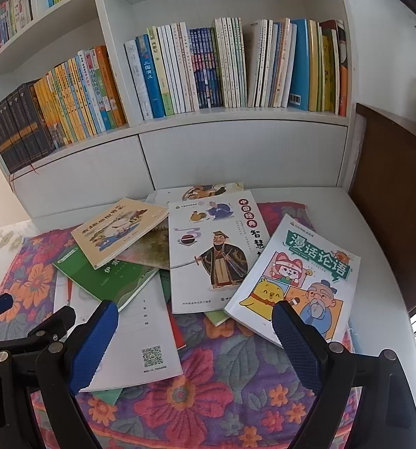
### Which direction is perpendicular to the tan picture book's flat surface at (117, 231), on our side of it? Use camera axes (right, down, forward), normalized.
[-0.25, -0.81, -0.52]

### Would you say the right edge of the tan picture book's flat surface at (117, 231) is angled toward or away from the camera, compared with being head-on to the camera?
Toward.

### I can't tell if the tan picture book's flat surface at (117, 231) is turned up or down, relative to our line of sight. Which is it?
Up.

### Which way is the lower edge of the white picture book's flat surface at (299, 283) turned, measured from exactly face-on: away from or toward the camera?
Toward.

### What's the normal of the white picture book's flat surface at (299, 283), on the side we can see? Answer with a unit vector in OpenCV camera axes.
[0.05, -0.69, -0.73]

